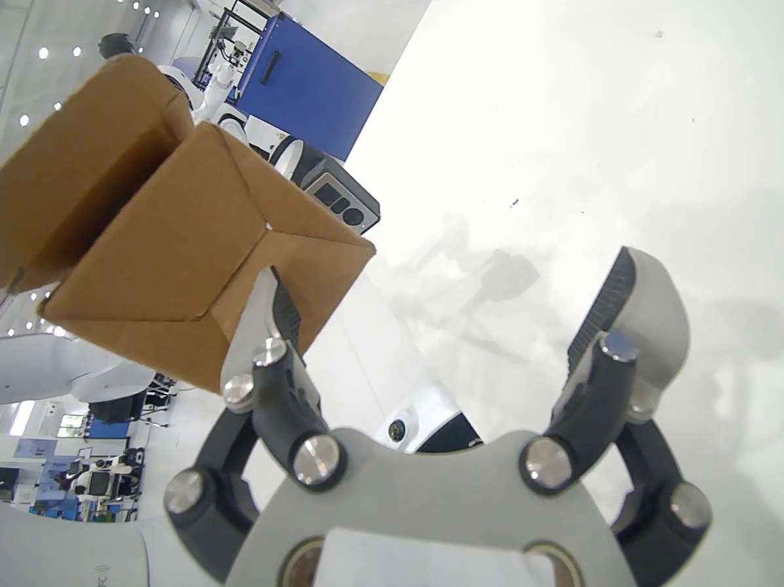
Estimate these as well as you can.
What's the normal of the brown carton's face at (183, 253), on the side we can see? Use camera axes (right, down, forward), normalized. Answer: x=0.62, y=0.38, z=-0.69
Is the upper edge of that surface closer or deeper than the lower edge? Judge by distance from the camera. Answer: closer
